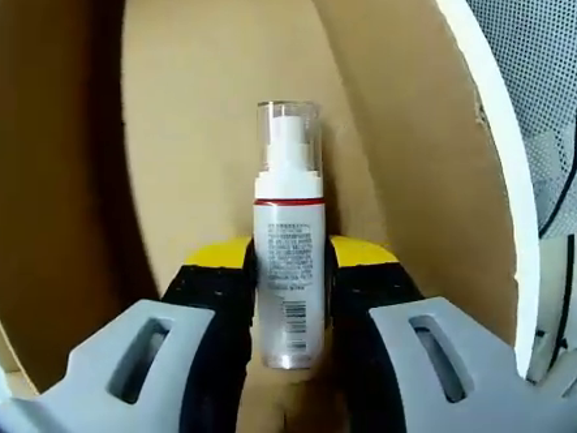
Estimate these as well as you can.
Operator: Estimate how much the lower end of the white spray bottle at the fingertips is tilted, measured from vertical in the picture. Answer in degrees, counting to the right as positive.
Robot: 0
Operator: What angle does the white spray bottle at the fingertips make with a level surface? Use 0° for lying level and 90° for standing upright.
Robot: 6 degrees.
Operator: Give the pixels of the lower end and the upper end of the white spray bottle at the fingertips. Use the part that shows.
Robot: x=293, y=369 and x=291, y=102
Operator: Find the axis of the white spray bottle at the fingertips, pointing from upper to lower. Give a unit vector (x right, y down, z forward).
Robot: x=0.00, y=1.00, z=0.01
